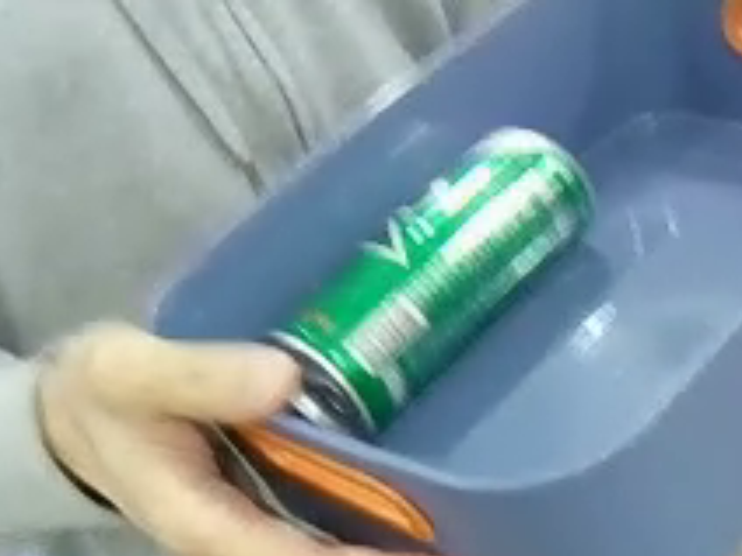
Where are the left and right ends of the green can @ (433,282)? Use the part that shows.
(302,413) and (568,155)
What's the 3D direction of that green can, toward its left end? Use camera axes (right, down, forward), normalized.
x=-0.66, y=0.65, z=-0.38
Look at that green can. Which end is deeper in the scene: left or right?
right
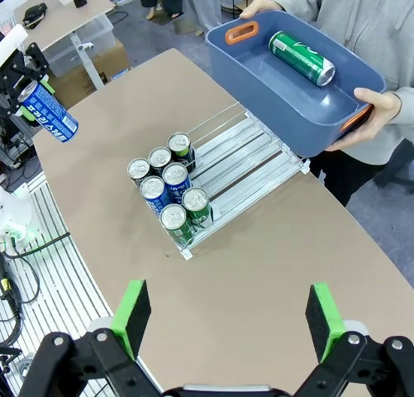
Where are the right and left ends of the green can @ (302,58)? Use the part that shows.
(331,80) and (271,37)
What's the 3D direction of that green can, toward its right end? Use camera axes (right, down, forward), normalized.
x=0.60, y=0.71, z=-0.37
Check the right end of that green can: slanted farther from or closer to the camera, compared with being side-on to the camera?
closer
